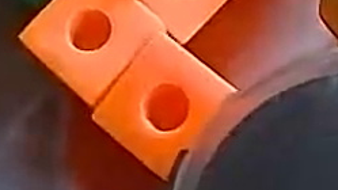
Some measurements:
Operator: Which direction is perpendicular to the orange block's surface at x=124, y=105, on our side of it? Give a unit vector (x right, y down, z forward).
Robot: x=-0.24, y=-0.18, z=-0.95
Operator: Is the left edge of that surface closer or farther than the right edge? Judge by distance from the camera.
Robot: Farther.
